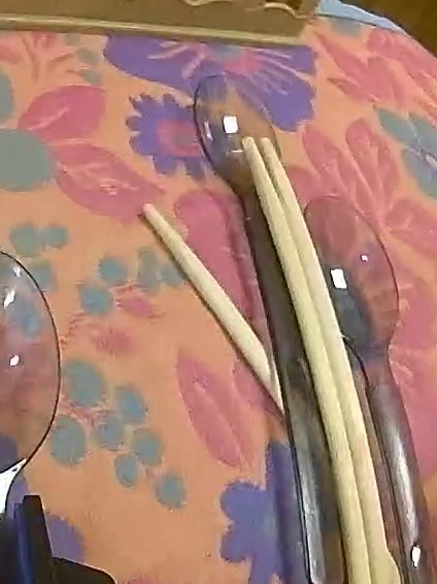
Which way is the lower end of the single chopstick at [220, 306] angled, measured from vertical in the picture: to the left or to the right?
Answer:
Right
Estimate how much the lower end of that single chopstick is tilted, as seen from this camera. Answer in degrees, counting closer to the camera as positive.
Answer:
14
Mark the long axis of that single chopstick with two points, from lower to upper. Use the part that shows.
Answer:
[290, 411] and [145, 205]
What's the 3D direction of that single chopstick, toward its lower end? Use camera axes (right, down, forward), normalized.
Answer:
x=0.57, y=0.78, z=-0.26
